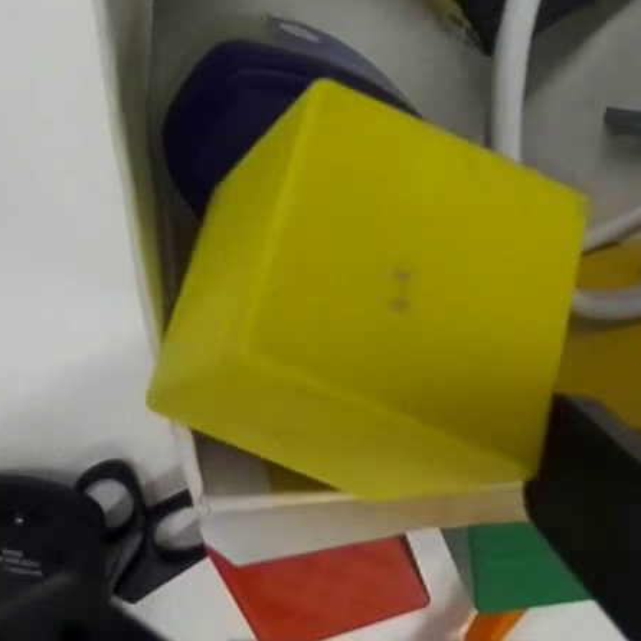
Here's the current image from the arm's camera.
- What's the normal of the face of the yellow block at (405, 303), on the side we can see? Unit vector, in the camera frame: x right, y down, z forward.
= x=0.44, y=-0.15, z=-0.88
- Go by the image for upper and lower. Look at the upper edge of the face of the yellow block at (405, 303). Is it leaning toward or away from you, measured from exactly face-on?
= away
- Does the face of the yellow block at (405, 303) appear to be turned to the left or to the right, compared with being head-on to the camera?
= right
